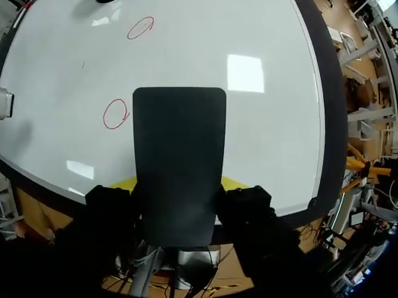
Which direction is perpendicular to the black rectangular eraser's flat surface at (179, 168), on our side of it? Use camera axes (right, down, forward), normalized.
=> (0.13, 0.27, -0.95)
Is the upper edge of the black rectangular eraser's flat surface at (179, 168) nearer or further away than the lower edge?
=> Nearer
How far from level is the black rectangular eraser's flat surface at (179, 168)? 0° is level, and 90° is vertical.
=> 10 degrees
